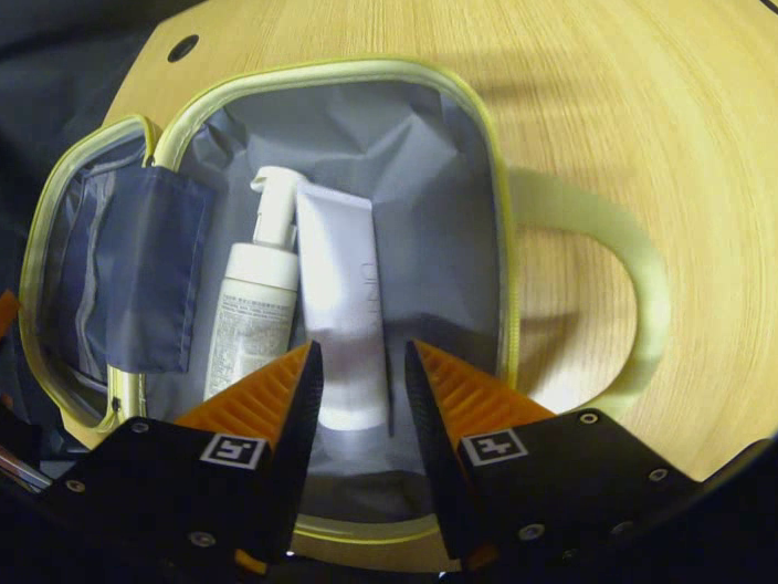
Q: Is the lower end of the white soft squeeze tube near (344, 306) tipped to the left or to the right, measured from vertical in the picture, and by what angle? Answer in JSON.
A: {"direction": "right", "degrees": 6}
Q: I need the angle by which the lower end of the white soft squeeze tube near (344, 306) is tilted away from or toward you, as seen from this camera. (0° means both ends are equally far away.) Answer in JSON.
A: {"direction": "toward", "degrees": 1}
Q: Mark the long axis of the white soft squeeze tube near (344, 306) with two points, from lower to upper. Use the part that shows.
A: (359, 430) and (332, 180)
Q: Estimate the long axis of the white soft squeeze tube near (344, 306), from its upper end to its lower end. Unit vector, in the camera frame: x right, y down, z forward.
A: (0.12, 0.99, -0.05)
